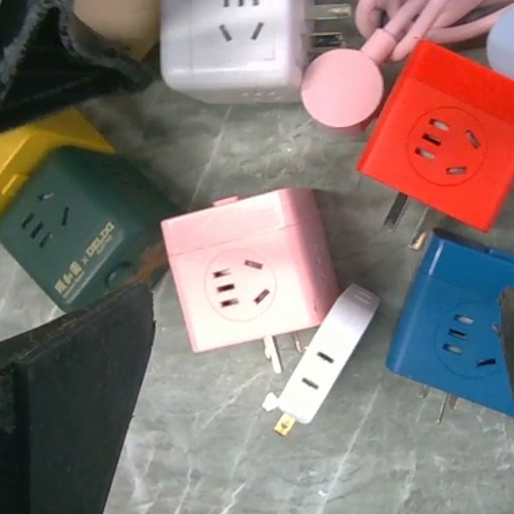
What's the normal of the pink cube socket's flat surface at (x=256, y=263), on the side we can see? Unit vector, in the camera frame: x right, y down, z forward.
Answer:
(-0.28, 0.11, -0.95)
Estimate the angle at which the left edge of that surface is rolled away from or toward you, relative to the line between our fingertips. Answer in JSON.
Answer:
{"direction": "away", "degrees": 8}
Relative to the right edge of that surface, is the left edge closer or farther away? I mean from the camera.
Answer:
Farther away
